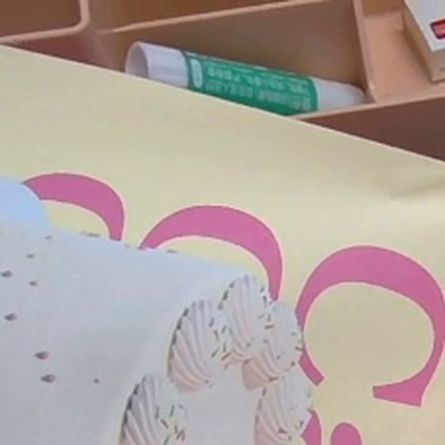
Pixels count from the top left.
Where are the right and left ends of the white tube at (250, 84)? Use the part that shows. (364, 105) and (126, 61)
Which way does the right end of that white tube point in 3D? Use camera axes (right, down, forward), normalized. (0.91, 0.03, 0.42)
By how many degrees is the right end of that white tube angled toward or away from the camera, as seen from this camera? away from the camera by 26°
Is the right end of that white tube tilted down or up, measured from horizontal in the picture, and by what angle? down by 11°
